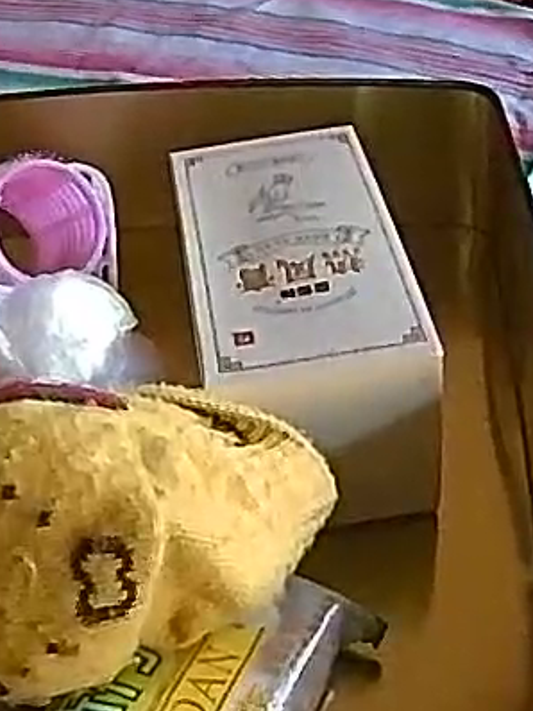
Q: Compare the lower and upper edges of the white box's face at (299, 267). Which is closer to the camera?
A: Lower.
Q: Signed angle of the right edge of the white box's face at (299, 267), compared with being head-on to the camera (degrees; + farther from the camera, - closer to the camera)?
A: -8
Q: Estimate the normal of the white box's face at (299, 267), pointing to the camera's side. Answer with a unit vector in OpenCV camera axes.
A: (-0.11, -0.73, -0.67)
